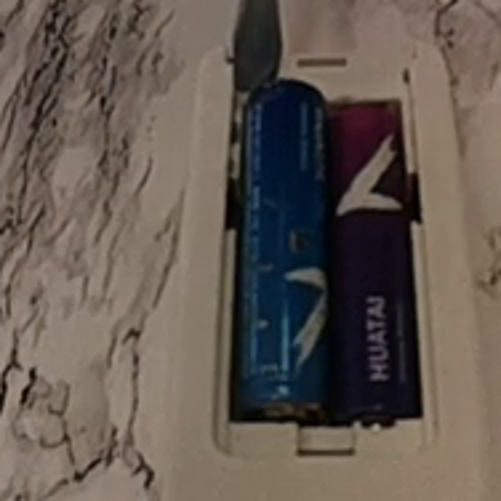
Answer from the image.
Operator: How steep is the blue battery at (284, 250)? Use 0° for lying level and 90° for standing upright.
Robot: 1 degree
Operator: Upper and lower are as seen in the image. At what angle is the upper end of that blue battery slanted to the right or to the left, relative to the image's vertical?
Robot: to the right by 1 degree
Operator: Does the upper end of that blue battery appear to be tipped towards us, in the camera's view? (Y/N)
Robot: N
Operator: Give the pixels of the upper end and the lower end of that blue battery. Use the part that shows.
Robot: (287, 80) and (281, 420)
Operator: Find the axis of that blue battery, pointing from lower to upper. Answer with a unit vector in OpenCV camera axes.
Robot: (0.03, -0.87, 0.48)
